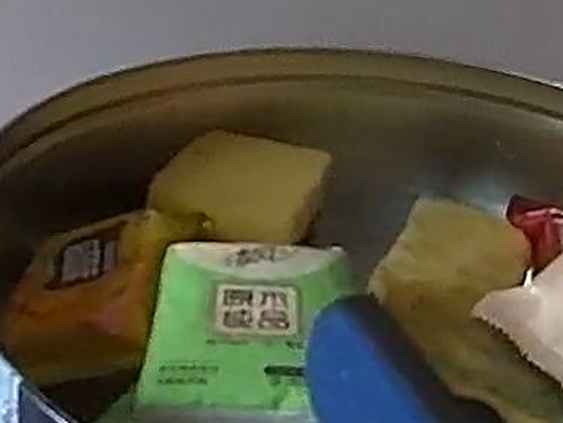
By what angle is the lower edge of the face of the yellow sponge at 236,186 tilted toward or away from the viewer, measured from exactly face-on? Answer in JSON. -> {"direction": "toward", "degrees": 44}
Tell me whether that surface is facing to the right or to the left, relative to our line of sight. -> right
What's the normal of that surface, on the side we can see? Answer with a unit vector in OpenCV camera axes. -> [0.26, -0.66, -0.71]
